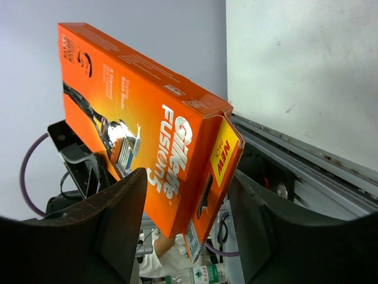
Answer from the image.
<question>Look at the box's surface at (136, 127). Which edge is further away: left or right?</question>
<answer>left</answer>
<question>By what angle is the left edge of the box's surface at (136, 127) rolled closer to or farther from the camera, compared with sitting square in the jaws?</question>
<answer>45 degrees farther</answer>
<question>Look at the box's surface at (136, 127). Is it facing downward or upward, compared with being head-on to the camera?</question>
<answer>down</answer>
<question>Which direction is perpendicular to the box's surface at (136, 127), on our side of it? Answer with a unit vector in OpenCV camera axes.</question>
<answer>x=-0.70, y=0.27, z=-0.66</answer>
